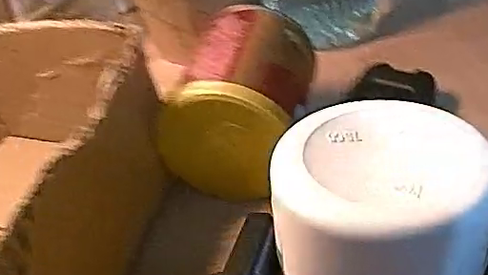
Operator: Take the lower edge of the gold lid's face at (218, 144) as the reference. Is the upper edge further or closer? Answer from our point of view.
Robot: Closer
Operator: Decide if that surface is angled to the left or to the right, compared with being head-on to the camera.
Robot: To the left
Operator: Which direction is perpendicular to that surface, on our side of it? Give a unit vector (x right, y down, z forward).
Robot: (-0.24, 0.66, -0.71)
